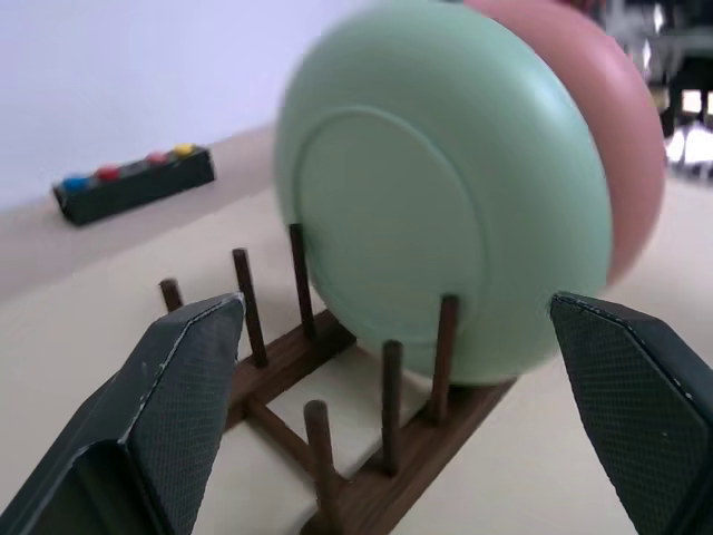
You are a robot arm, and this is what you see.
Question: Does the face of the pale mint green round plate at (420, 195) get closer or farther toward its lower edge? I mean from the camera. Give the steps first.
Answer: Normal (right, down, forward): [-0.69, 0.41, -0.59]
Result: farther

